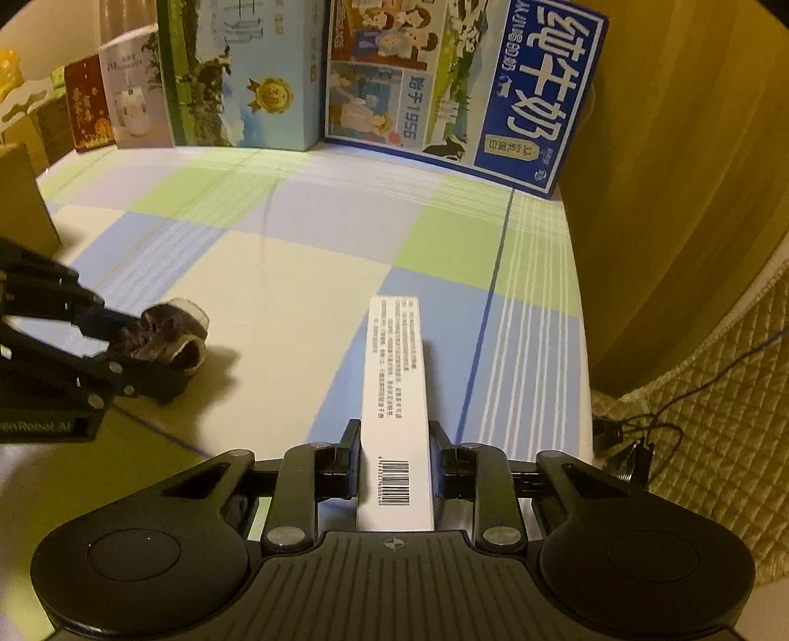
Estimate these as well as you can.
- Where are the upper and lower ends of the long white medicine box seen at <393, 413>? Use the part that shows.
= <393, 295> and <393, 531>
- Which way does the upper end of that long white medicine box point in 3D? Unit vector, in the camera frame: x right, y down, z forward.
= x=0.00, y=-0.67, z=0.74
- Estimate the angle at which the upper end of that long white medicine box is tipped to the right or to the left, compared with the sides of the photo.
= 0°
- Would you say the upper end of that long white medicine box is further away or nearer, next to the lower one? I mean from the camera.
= further away
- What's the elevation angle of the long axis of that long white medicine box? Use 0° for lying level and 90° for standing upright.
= 7°
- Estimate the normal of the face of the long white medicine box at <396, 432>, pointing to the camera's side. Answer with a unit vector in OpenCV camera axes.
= x=0.00, y=-0.74, z=-0.67
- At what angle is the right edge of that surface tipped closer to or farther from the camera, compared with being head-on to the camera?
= 0°
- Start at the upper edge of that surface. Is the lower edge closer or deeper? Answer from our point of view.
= closer
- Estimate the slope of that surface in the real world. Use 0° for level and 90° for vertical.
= 9°
